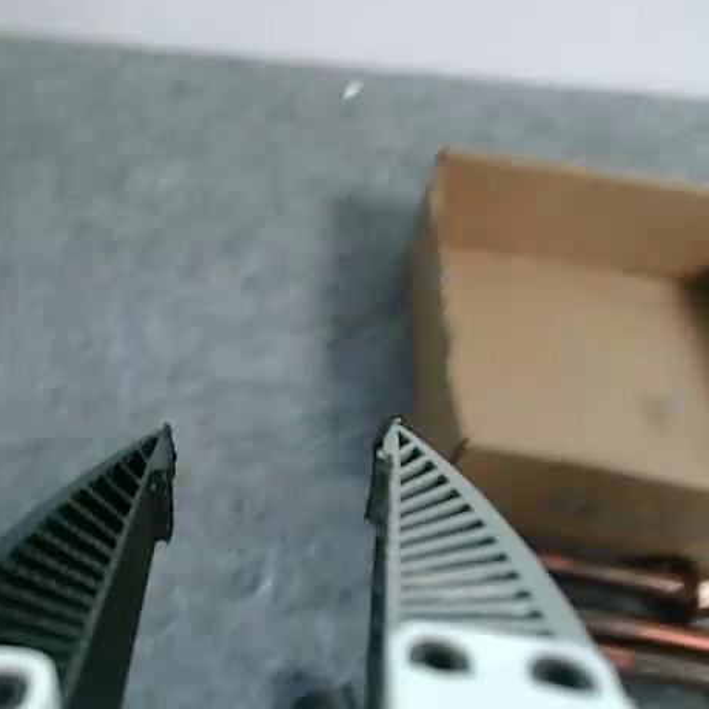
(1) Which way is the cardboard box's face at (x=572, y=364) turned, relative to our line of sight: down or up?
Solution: Up
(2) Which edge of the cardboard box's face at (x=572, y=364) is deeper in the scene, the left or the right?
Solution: The right edge
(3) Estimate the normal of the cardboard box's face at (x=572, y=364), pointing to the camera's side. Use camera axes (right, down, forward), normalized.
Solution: [0.20, -0.63, -0.75]
